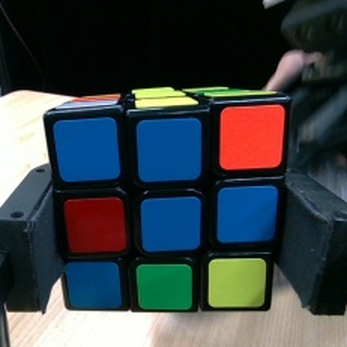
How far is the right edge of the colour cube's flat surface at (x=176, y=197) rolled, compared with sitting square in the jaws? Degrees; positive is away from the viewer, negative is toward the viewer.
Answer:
-4
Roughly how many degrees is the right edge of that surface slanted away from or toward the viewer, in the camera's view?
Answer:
away from the viewer by 4°
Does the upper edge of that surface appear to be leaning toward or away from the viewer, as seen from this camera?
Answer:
toward the viewer
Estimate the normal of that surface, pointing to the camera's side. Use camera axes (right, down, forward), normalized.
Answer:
[0.05, 0.29, -0.96]
